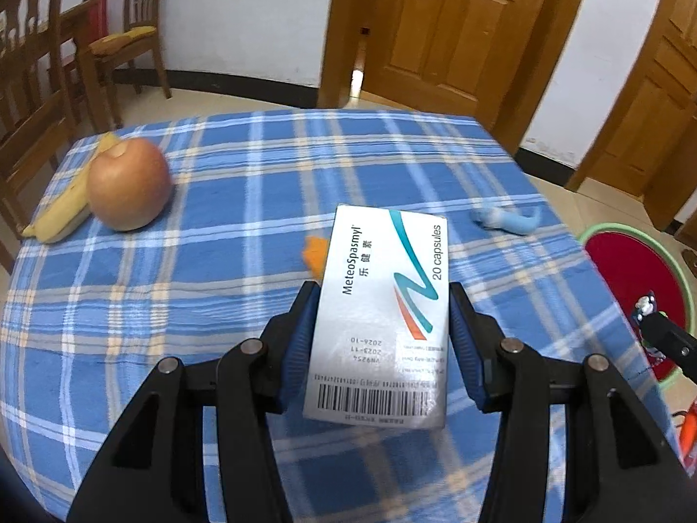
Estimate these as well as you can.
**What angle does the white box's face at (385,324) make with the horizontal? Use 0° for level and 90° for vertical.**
12°

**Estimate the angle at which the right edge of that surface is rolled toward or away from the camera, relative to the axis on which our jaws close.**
4° away from the camera

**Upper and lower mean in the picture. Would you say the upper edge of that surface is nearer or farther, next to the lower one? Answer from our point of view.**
farther

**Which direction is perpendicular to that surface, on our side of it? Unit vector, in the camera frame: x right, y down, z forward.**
[-0.03, -0.42, -0.91]

